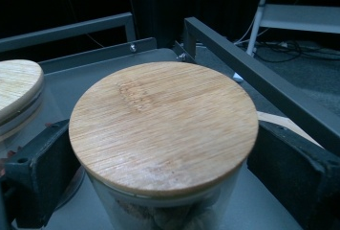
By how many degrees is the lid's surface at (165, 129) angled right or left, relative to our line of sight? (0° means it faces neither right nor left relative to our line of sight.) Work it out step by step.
Normal (right, down, forward): [-0.02, -0.73, -0.68]
Result: left by 3 deg
